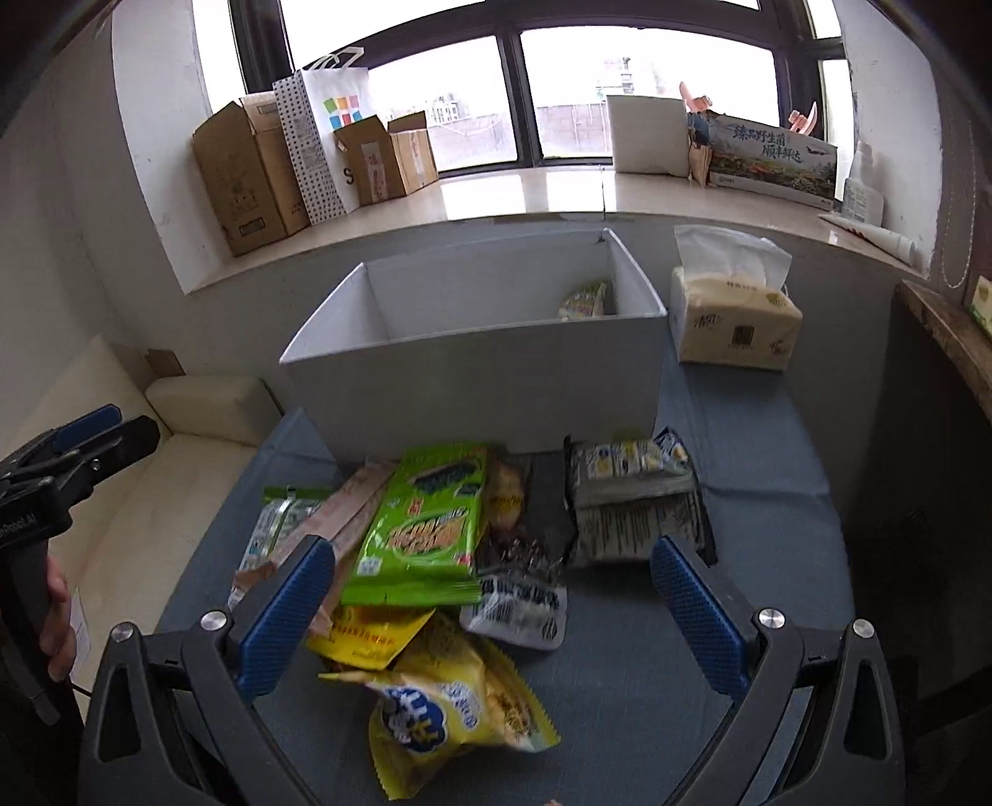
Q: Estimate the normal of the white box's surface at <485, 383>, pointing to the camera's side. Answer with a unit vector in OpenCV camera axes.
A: x=-0.05, y=0.66, z=-0.75
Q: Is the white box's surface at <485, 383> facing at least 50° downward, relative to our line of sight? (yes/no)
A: no
